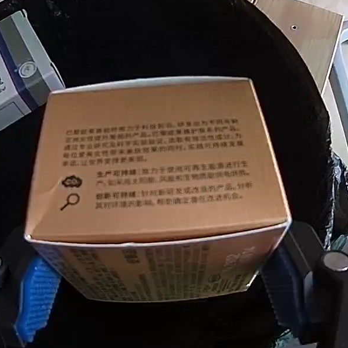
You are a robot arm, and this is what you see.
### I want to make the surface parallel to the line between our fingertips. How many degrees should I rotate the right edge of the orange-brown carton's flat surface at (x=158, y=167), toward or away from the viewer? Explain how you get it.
Normal (right, down, forward): [-0.03, -0.50, -0.87]
Line between the fingertips: [1.00, 0.00, 0.04]
Result: turn it away from the viewer by 4 deg

